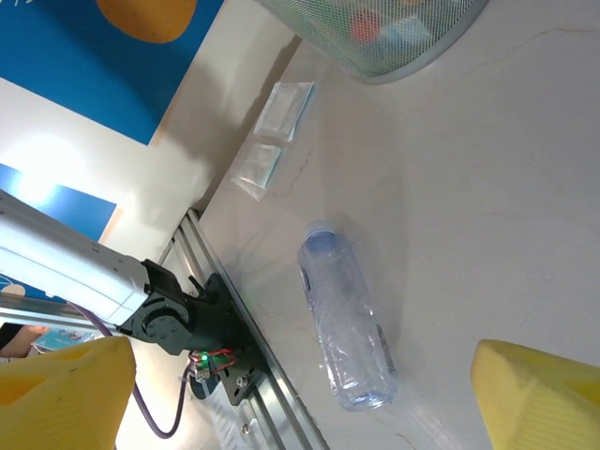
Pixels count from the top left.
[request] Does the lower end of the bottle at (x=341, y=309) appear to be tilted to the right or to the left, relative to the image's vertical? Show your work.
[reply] Ends: lower (x=372, y=408); upper (x=314, y=221)
Result: To the right.
